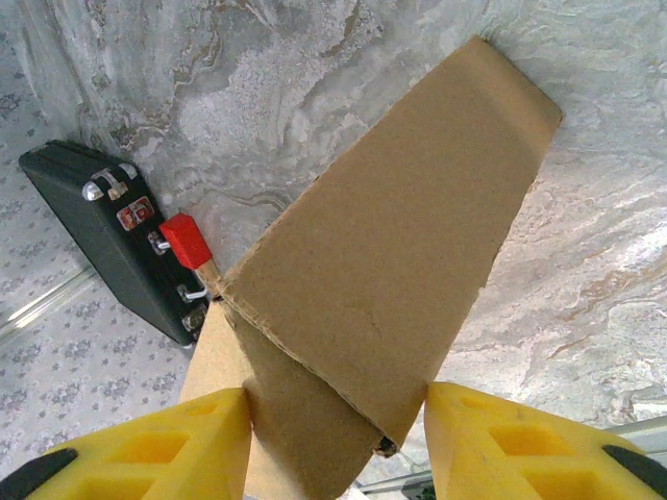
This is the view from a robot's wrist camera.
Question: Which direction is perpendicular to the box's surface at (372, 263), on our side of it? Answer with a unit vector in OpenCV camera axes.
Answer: x=0.41, y=-0.33, z=-0.85

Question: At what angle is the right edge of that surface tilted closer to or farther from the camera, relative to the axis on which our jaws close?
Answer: Farther by 25°.

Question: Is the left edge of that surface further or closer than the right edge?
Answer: Closer.

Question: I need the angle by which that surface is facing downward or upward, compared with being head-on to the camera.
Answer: Up by 20°.

